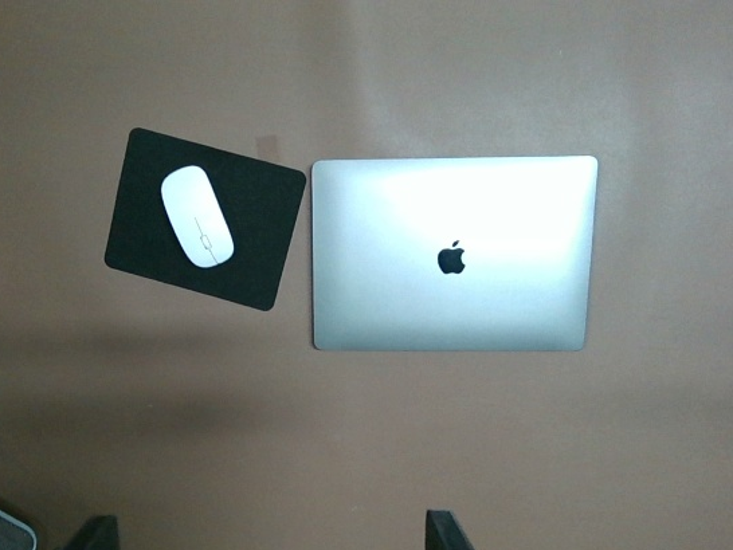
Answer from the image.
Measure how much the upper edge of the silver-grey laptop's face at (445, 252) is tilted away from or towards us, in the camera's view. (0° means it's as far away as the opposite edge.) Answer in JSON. {"direction": "towards", "degrees": 2}
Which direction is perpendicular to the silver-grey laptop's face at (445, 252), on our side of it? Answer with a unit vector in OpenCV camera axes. [0.04, 0.07, -1.00]
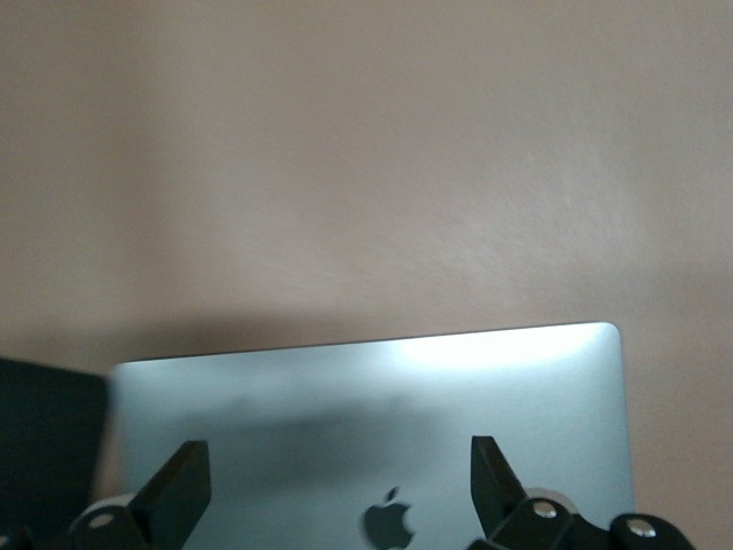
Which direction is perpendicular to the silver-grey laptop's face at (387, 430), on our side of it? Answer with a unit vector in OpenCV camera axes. [0.03, -0.04, -1.00]
